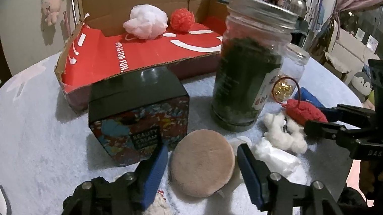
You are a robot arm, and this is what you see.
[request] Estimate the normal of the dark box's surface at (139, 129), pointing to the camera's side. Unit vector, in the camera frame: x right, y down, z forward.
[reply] [0.42, 0.66, -0.62]
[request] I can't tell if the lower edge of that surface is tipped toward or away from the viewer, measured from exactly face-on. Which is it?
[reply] Away
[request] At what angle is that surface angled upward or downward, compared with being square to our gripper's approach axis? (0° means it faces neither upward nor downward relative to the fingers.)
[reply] Down by 32°
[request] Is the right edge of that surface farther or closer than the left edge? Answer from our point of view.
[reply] Farther
